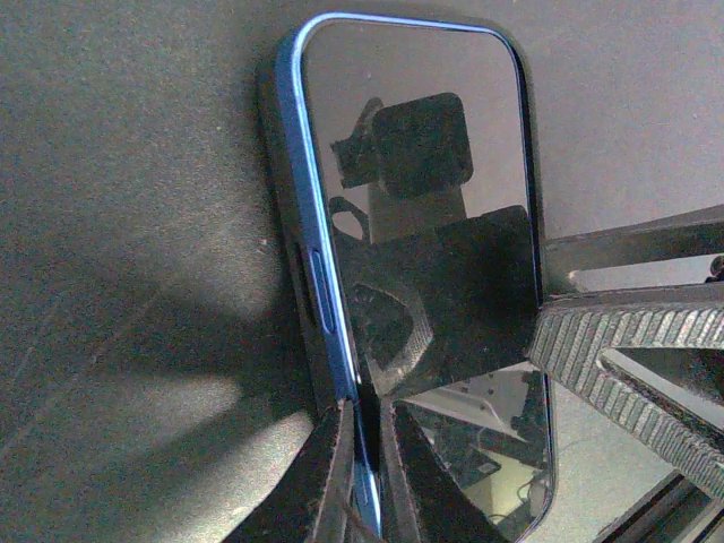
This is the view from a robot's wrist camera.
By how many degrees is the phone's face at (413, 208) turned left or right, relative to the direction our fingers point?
Right by 35 deg.

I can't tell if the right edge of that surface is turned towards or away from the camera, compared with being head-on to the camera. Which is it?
Away.

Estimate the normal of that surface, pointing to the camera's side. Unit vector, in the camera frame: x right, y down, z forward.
[0.53, 0.06, -0.84]

